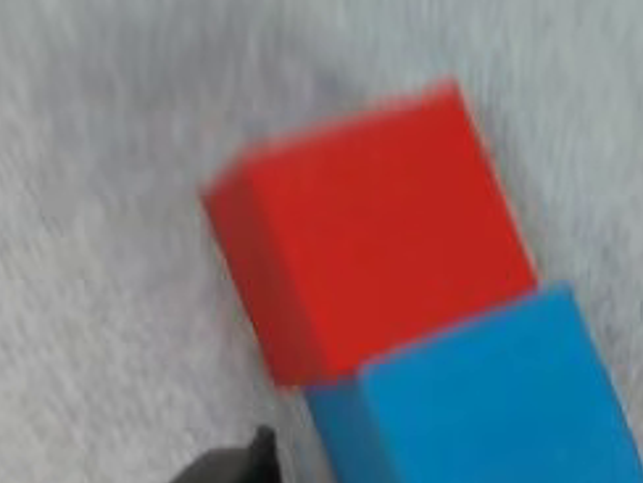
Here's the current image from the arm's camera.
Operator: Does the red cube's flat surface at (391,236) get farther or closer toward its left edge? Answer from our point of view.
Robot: Closer
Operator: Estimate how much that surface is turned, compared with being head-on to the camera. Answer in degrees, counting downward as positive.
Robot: -9
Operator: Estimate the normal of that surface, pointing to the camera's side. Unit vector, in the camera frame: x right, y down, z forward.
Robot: x=0.22, y=-0.14, z=-0.97
